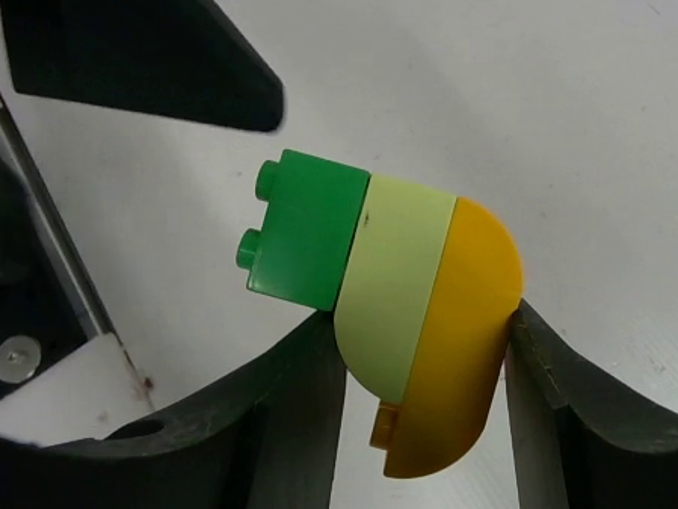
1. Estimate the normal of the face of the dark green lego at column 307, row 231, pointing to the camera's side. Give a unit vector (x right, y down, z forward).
(-0.16, 0.03, -0.99)
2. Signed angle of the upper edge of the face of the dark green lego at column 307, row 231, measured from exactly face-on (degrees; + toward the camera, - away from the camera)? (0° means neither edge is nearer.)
0
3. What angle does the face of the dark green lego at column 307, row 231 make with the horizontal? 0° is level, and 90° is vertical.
20 deg.
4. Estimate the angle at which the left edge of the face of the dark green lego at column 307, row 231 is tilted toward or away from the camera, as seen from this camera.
Away from the camera by 12 deg.
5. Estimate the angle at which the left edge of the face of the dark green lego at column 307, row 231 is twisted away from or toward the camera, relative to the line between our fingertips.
Toward the camera by 1 deg.
